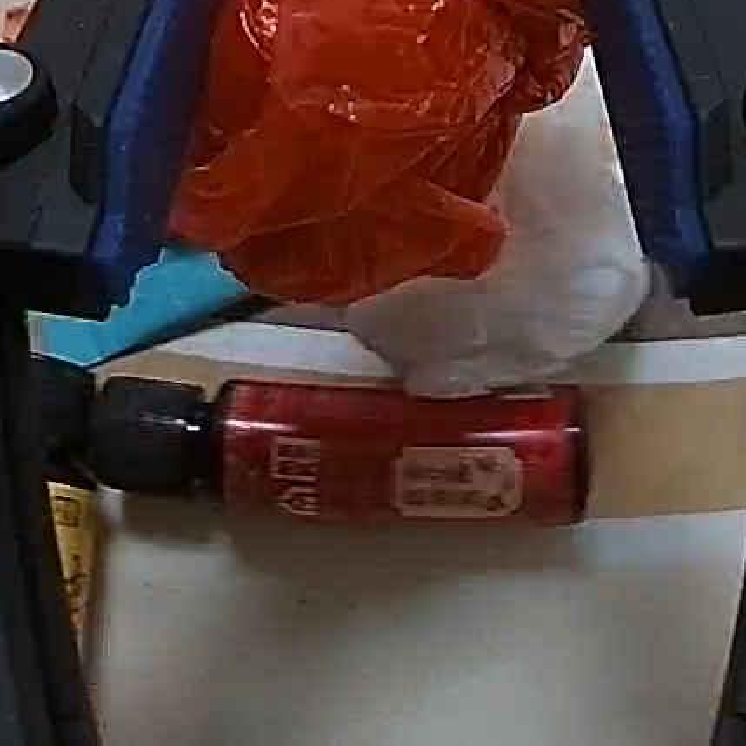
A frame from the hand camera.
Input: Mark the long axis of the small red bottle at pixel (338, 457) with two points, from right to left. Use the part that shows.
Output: (586, 457) and (91, 429)
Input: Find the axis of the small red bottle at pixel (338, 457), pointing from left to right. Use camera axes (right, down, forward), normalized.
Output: x=0.99, y=0.03, z=-0.10
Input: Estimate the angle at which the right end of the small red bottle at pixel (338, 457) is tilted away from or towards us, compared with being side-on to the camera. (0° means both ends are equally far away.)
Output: 8° towards us
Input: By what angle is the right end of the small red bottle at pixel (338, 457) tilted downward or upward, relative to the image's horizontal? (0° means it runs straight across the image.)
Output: 3° downward
